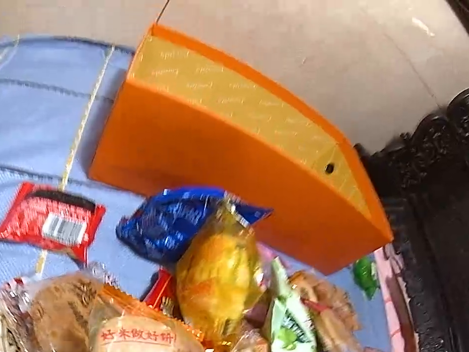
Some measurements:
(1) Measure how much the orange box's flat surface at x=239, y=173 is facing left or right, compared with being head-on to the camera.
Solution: Right by 5°.
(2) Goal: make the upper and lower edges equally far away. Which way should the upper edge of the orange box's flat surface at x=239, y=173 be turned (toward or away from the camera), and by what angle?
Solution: Turn it away from the camera by 41°.
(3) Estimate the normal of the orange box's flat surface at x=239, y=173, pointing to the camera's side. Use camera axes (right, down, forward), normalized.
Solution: [0.06, 0.66, -0.75]
